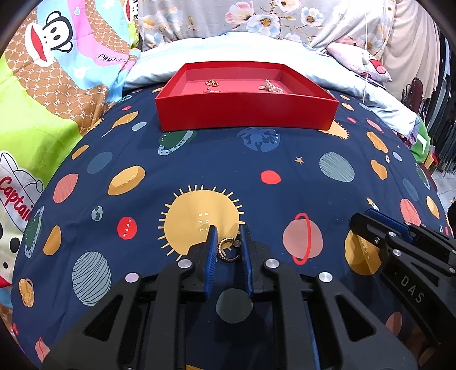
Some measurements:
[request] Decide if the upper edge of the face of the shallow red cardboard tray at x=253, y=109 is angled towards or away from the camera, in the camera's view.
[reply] Towards the camera.
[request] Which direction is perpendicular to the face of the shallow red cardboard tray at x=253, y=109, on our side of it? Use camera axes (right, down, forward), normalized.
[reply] [0.06, 0.78, -0.62]
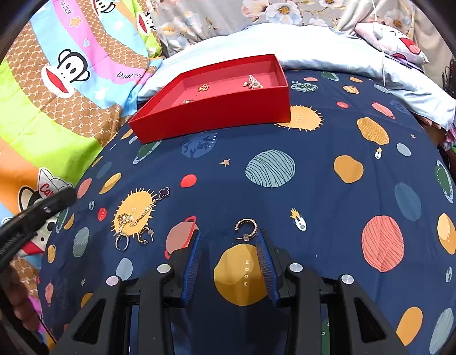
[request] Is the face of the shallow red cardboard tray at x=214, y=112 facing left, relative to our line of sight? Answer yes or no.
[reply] Yes.
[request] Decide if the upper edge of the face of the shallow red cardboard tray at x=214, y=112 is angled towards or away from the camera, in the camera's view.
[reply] Towards the camera.
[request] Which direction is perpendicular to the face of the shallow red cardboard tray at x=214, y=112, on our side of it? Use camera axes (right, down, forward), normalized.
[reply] [-0.14, 0.78, -0.60]
